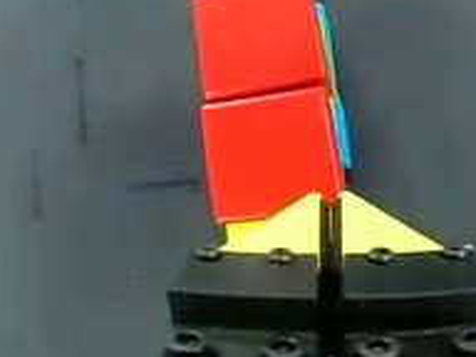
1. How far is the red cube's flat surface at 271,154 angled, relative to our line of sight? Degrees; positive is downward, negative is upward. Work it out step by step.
Normal (right, down, forward): (-0.20, 0.00, -0.98)
Result: -3
